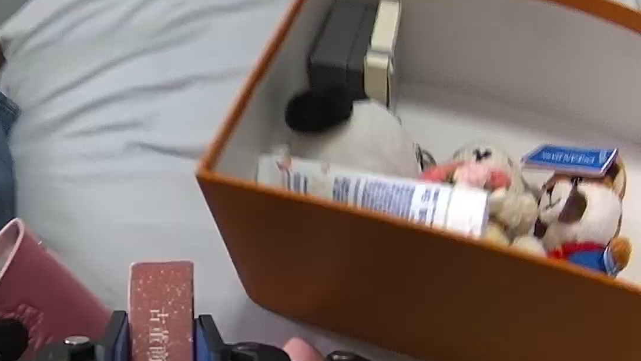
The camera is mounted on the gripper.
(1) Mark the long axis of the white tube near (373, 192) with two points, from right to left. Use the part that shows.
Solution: (486, 220) and (257, 167)
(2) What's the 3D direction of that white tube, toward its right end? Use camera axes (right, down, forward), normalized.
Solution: [0.83, 0.17, -0.53]
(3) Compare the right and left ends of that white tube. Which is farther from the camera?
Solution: The left end
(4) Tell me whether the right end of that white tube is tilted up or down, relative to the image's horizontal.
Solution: Down
